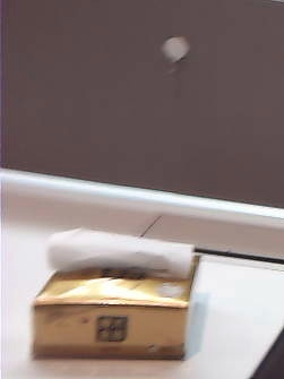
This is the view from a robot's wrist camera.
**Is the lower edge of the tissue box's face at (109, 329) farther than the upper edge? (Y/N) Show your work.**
Normal (right, down, forward): [-0.13, 0.35, -0.93]
Result: Y

